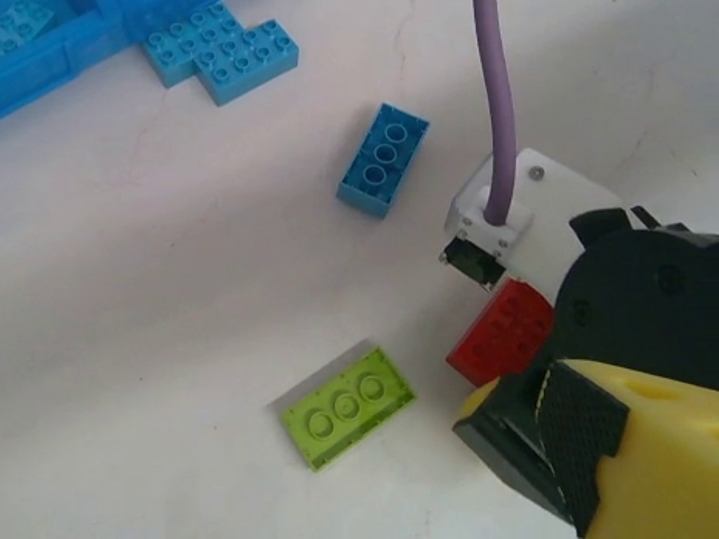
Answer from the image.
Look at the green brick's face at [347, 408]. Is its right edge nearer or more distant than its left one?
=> more distant
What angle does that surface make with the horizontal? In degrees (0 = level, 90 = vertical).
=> 3°
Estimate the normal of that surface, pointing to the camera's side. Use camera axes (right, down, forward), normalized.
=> x=0.19, y=-0.27, z=-0.94
